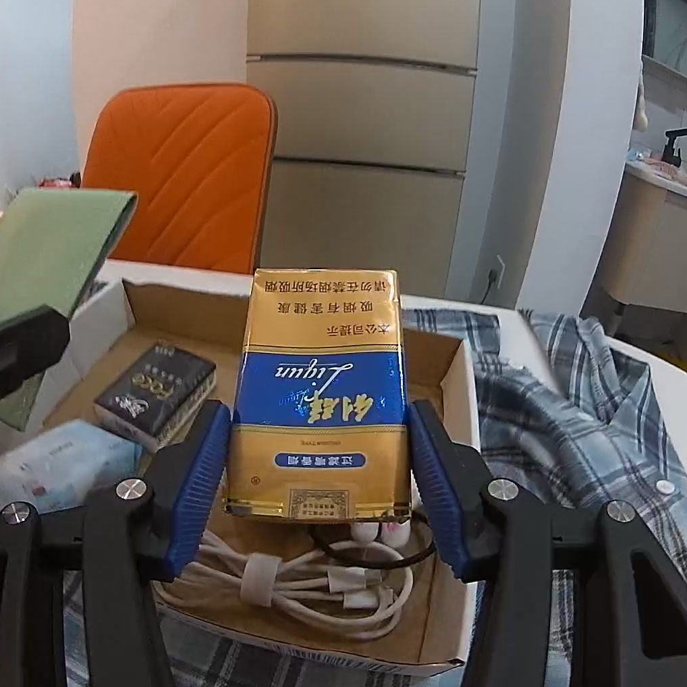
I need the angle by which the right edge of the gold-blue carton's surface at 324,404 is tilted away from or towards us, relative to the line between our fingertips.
6° towards us
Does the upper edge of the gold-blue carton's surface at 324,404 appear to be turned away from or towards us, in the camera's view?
away from us
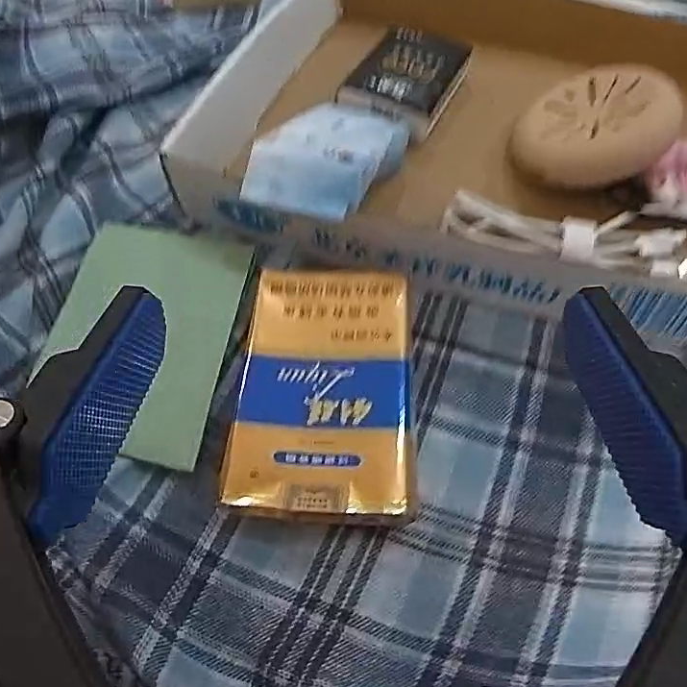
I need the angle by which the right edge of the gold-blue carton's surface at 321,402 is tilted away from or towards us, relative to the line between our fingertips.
3° towards us
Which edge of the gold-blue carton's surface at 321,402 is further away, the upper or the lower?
the upper edge
